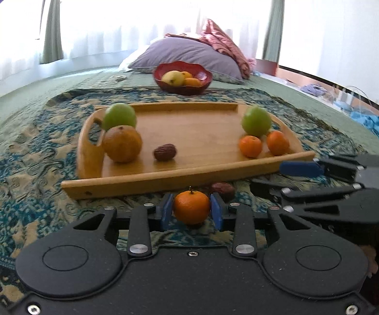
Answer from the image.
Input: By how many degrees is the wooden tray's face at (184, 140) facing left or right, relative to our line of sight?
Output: Right by 8 degrees
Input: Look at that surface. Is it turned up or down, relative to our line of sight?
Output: Up
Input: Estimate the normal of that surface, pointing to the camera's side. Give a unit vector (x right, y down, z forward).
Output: (0.08, -0.82, -0.57)
